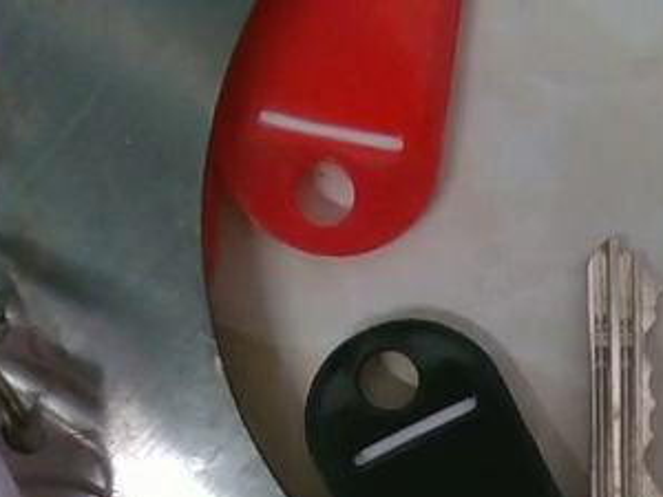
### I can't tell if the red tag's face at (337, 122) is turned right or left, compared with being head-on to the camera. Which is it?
left

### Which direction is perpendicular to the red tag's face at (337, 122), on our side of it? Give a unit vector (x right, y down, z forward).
x=-0.29, y=-0.03, z=-0.96

